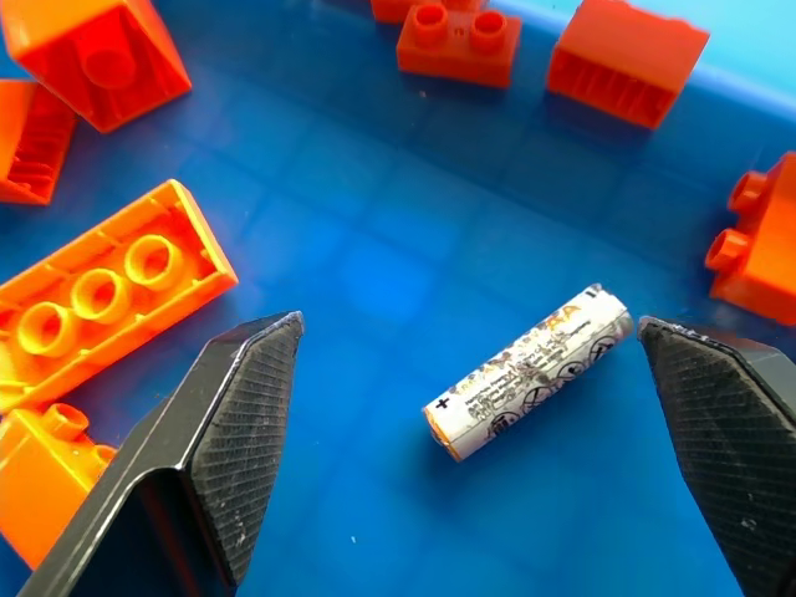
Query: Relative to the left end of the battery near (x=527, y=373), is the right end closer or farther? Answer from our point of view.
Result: Farther
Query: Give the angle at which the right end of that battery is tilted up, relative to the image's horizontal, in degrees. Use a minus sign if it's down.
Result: 37
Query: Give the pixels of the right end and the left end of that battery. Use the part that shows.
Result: (x=620, y=301) and (x=437, y=442)
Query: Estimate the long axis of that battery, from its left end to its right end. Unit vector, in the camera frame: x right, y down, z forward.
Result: x=0.81, y=-0.58, z=0.10
